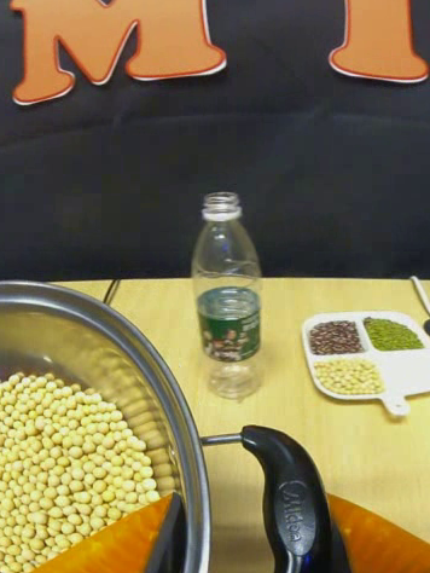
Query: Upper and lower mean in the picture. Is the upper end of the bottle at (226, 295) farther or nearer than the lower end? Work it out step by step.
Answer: Ends: upper (219, 192); lower (235, 398)
Axis, lower to upper (right, down, forward): [-0.07, -0.94, -0.33]
Result: Nearer.
